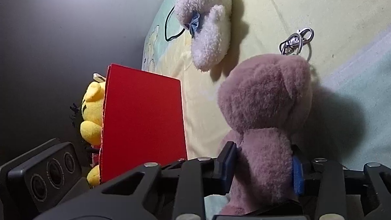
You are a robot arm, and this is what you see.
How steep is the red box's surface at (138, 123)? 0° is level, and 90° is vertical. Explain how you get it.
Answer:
Normal (right, down, forward): [0.45, -0.49, -0.75]
Up: [-0.90, -0.14, -0.41]
Result: 88 deg
